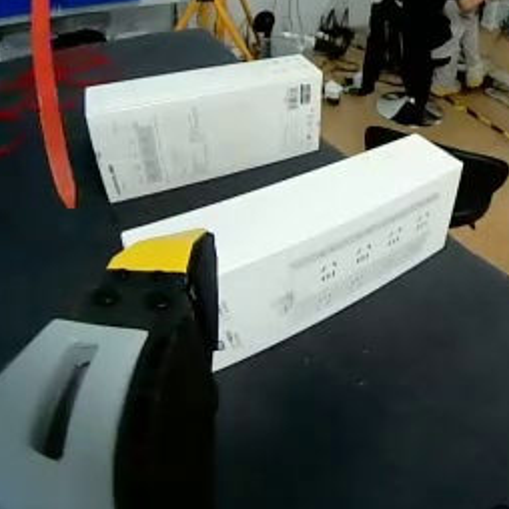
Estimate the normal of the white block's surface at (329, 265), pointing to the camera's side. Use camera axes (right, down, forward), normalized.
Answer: (0.45, 0.62, -0.64)
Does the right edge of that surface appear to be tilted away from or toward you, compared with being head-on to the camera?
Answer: away
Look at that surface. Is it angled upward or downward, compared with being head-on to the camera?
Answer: down
